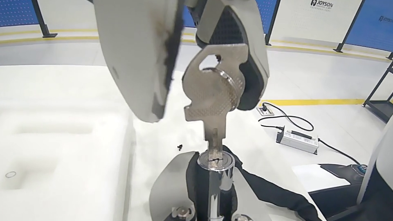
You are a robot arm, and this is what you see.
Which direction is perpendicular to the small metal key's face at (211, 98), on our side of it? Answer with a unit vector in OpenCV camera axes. x=0.00, y=0.48, z=-0.88
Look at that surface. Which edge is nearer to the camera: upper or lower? the upper edge
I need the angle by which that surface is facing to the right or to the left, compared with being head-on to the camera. 4 degrees to the right
